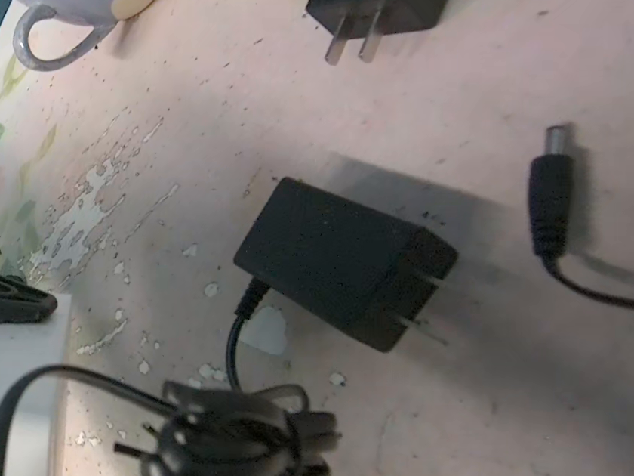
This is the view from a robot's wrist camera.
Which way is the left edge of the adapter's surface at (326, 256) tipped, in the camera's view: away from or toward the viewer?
away
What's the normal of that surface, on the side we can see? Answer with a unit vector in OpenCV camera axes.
(-0.48, -0.36, -0.80)
